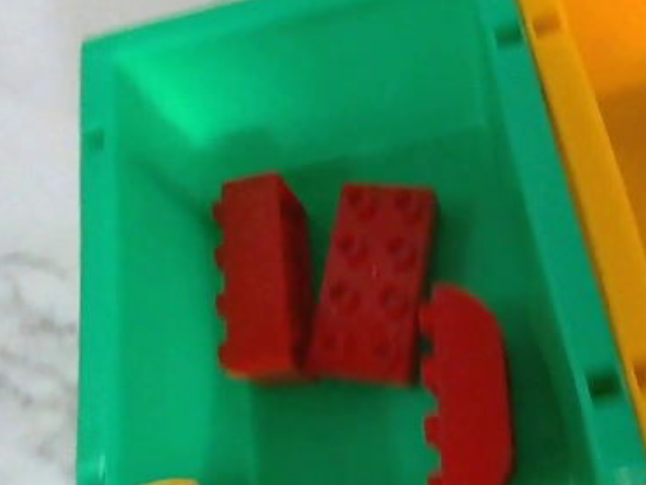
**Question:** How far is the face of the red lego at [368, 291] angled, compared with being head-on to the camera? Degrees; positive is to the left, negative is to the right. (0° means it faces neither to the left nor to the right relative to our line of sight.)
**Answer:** 10

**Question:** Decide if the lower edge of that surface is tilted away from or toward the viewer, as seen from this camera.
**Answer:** Toward the viewer

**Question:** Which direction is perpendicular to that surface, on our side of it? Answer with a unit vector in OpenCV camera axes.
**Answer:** (-0.22, -0.34, -0.91)

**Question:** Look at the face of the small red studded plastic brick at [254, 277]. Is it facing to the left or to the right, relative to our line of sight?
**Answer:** To the left

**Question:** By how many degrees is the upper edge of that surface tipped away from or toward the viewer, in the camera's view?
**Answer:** 18 degrees away from the viewer

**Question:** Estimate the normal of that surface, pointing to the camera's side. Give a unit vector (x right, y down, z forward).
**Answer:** (-0.30, -0.33, -0.89)

